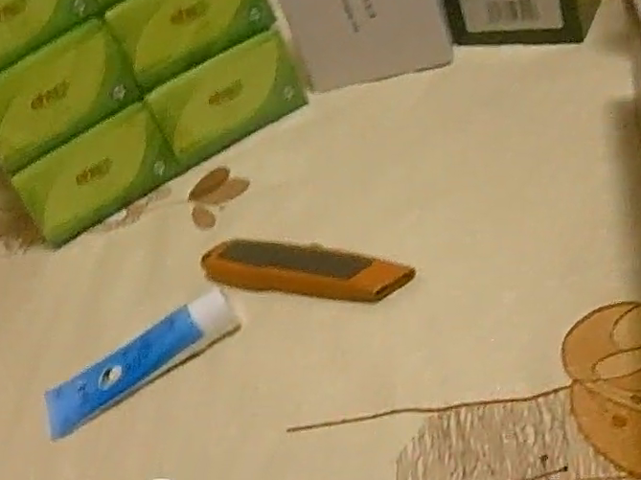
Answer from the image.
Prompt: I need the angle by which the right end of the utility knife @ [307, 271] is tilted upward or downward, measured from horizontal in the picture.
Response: 7° downward.

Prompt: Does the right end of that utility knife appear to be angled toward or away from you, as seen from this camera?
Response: Toward me.

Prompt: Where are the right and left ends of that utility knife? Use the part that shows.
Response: [414, 284] and [201, 259]

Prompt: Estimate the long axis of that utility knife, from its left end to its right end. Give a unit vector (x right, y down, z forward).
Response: [0.85, 0.08, -0.52]

